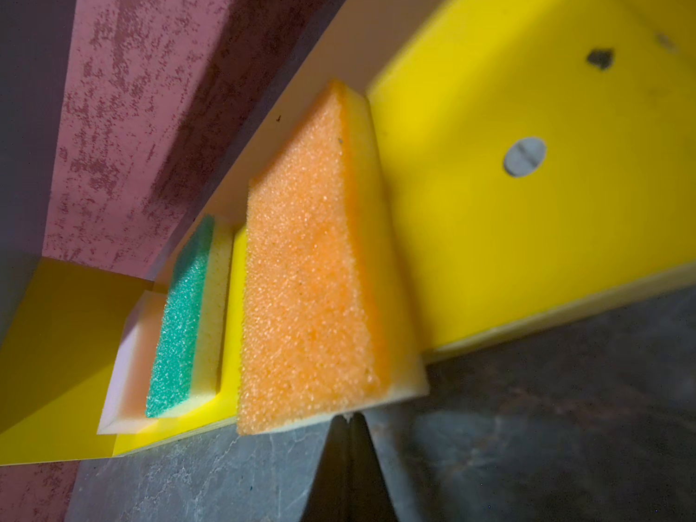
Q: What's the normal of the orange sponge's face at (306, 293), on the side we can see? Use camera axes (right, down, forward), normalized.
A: x=-0.72, y=-0.25, z=-0.65
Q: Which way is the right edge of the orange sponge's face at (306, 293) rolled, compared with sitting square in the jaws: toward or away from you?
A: toward
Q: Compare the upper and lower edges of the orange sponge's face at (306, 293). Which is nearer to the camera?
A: lower
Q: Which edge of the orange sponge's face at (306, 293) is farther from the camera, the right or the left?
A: left
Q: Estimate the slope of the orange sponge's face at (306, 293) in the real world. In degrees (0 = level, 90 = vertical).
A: 3°
